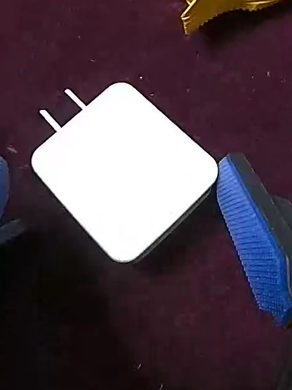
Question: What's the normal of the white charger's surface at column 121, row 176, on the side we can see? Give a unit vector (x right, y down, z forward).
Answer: [-0.04, -0.21, -0.98]

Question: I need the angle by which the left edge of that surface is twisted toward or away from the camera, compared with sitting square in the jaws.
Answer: away by 7°

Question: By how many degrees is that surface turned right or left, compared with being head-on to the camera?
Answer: left by 6°

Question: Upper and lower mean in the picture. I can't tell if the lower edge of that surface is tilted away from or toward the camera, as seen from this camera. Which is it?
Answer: toward

